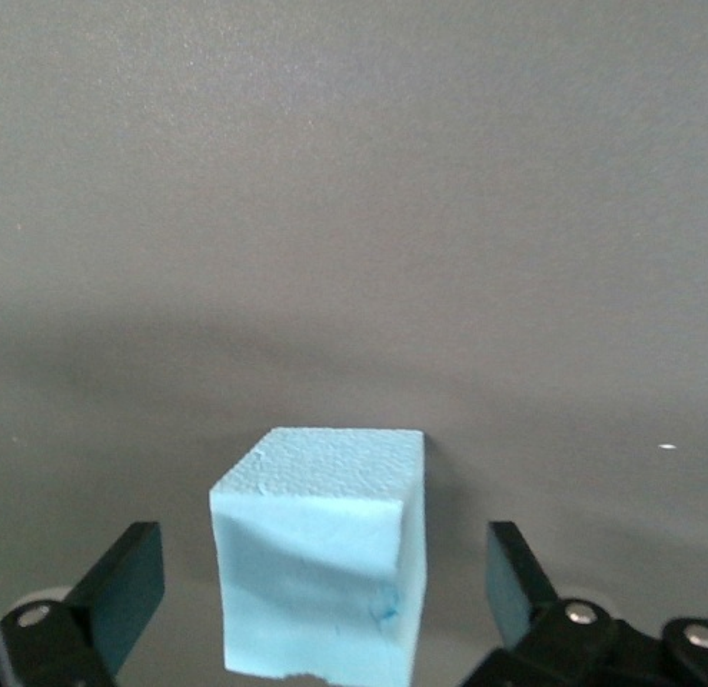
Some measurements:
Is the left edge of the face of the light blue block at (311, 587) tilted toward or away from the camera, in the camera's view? away
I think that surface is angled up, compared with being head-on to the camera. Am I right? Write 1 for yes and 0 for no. 0
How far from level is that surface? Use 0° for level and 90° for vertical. 3°
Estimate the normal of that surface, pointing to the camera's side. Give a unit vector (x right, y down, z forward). (-0.13, 0.16, -0.98)
